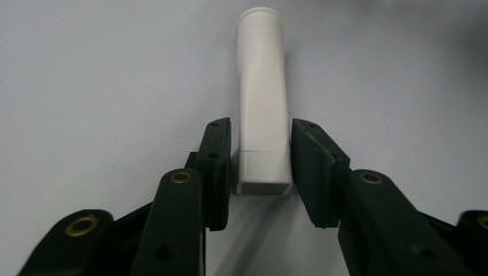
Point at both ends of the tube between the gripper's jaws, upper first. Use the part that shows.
[257, 7] and [267, 194]
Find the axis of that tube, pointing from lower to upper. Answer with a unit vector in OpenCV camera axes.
[-0.02, -0.93, 0.37]
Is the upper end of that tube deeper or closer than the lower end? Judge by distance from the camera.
deeper
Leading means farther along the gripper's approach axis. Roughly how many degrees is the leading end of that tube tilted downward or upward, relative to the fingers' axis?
51 deg upward
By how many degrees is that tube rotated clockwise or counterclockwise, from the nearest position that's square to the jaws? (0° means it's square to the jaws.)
1 deg counterclockwise
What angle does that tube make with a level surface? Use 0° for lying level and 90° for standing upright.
8 deg
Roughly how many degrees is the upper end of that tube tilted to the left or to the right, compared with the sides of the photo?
3 deg to the left
